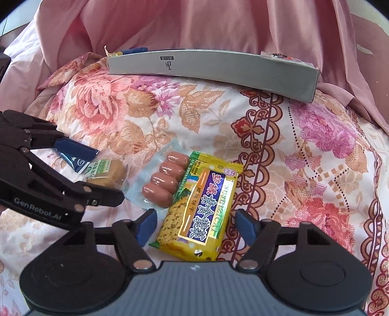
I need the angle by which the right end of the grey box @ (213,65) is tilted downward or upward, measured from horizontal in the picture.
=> 7 degrees downward
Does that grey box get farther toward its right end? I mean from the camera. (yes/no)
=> no
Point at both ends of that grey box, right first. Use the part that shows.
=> (316,89) and (107,65)
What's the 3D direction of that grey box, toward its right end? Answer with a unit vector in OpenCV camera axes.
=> x=0.83, y=0.33, z=-0.44
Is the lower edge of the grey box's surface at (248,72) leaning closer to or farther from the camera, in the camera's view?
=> farther from the camera
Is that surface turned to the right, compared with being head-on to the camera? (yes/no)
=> no
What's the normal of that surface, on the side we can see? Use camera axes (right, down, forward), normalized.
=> x=-0.55, y=0.63, z=-0.54
